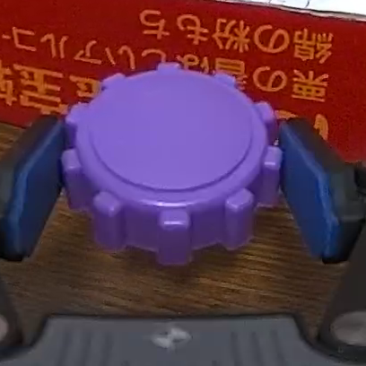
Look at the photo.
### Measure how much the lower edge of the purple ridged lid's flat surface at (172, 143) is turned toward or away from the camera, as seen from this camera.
37 degrees toward the camera

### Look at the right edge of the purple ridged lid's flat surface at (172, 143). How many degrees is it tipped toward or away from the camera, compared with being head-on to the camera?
3 degrees away from the camera

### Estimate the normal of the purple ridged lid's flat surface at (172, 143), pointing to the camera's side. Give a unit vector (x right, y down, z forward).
[0.06, -0.55, -0.83]

